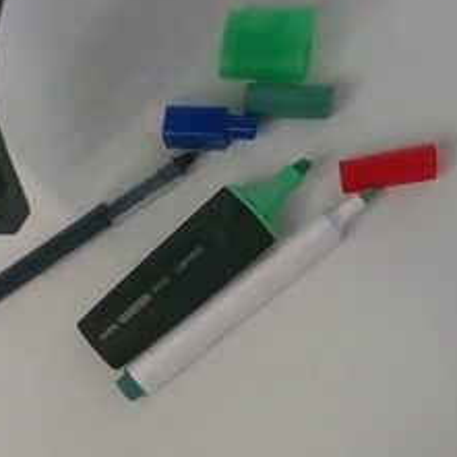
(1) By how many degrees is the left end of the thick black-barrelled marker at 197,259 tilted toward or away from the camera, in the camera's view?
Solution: 4 degrees toward the camera
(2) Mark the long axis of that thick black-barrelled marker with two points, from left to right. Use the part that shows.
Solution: 93,348 and 309,162
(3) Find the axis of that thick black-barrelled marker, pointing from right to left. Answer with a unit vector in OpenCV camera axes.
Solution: (-0.75, 0.66, -0.11)
